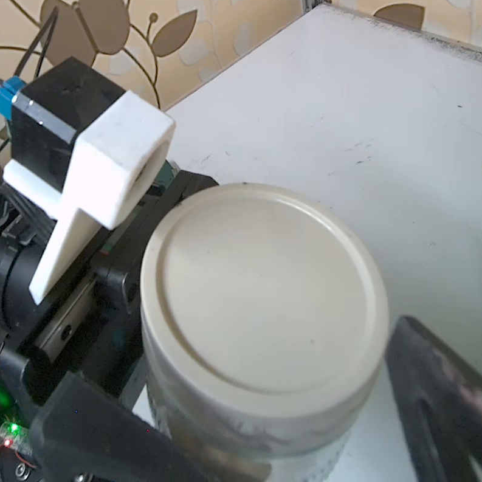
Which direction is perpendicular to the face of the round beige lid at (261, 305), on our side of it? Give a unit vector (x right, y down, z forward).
[0.09, -0.56, -0.82]
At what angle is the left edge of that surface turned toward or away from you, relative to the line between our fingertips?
Away from me by 1°.
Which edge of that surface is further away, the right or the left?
The right edge.
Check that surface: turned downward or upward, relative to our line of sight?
Upward.
